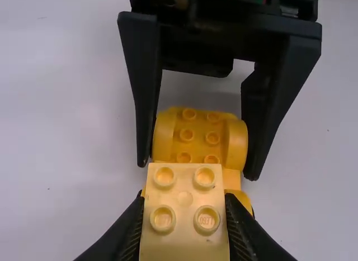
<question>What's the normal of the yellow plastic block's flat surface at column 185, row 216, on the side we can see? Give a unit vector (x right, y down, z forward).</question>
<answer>(0.00, -0.55, -0.84)</answer>
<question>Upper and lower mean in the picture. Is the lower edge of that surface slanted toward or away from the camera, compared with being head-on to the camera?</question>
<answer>Toward the camera</answer>
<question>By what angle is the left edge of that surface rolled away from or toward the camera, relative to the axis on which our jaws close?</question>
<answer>Toward the camera by 2°</answer>
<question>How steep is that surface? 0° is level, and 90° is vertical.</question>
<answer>3°</answer>
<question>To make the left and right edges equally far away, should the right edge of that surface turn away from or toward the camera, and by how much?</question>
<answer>Turn it toward the camera by 2°</answer>
